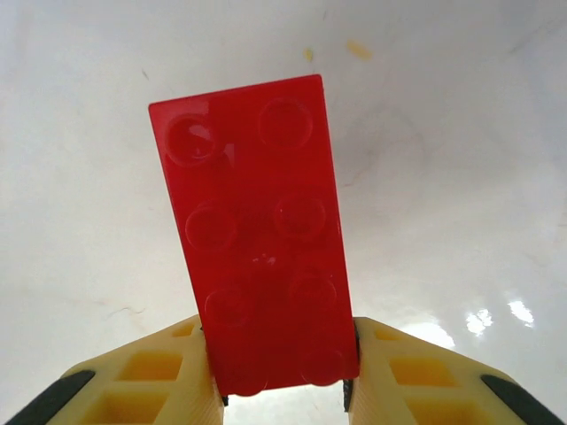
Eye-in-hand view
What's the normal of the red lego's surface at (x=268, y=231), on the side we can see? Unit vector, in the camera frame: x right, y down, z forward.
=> (0.02, 0.21, -0.98)
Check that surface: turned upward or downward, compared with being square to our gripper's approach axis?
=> up
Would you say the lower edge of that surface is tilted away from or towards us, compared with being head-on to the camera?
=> away
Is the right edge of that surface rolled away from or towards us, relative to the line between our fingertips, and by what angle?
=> 1° away
